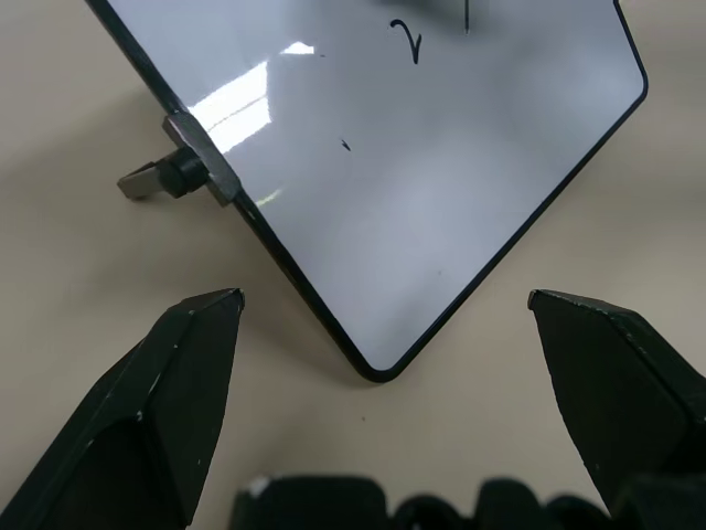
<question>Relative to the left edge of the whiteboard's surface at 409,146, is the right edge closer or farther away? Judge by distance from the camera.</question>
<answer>farther away</answer>
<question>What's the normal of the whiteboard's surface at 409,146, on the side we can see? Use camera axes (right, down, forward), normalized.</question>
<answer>(0.48, -0.02, -0.88)</answer>
